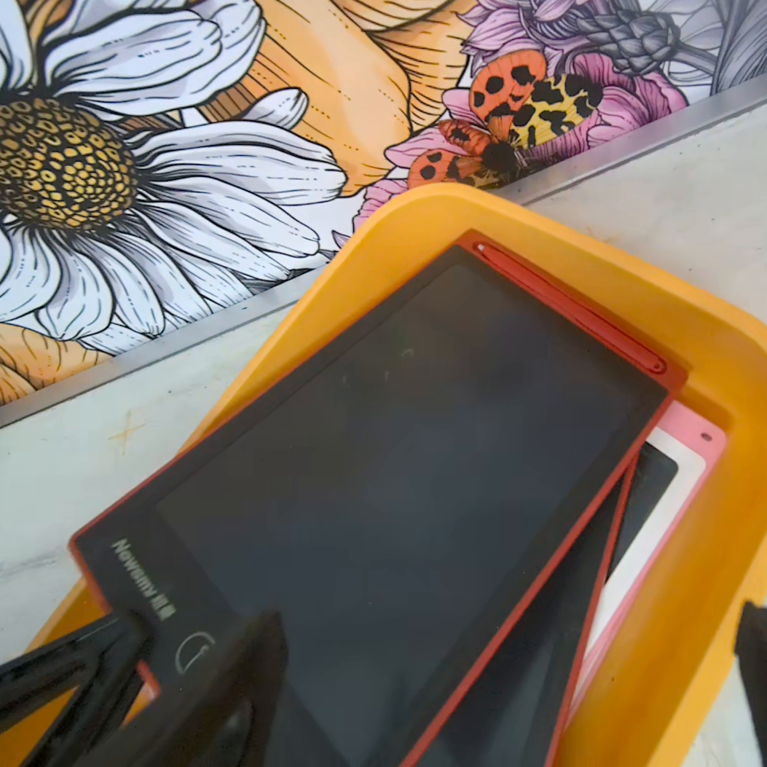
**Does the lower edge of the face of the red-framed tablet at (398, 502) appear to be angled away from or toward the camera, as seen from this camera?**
toward

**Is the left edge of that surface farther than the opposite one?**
yes

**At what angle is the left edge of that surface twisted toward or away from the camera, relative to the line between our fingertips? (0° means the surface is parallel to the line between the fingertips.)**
0°

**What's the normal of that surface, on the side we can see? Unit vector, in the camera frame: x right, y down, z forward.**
(-0.21, -0.52, -0.83)

